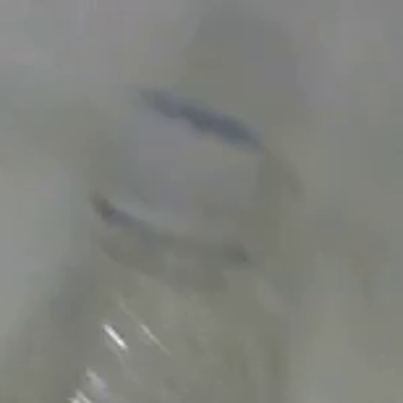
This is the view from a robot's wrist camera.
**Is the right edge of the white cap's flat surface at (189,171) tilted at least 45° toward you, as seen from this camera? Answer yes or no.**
No

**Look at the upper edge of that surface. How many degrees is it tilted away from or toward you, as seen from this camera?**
Toward by 3°

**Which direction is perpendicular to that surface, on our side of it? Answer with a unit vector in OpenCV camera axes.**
(-0.38, 0.07, -0.92)

